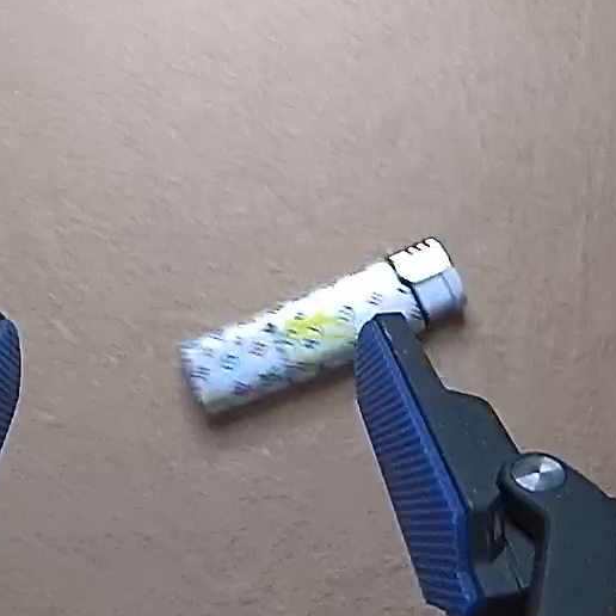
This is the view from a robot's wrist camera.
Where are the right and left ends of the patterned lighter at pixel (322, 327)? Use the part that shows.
(450, 254) and (191, 395)
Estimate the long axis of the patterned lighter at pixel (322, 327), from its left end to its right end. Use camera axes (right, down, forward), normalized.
x=0.88, y=-0.47, z=0.03
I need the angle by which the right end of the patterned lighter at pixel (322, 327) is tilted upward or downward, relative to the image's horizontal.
29° upward
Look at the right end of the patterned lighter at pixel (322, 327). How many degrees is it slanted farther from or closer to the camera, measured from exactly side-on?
2° farther from the camera
